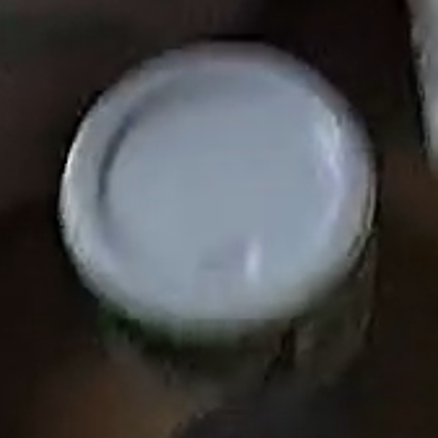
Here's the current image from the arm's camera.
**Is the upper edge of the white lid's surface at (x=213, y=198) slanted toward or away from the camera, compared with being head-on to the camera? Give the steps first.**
Normal (right, down, forward): (-0.10, -0.46, -0.88)
Result: Away from the camera.

